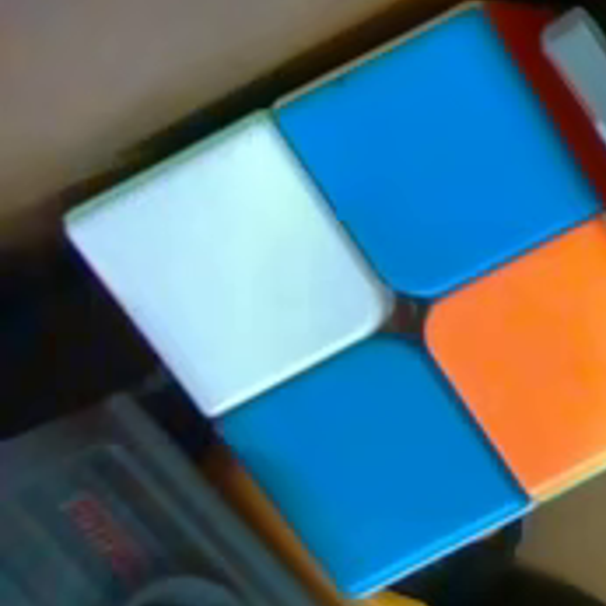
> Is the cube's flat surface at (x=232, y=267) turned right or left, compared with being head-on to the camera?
left
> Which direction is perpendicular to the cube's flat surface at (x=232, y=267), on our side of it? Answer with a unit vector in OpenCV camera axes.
(-0.54, 0.20, -0.82)
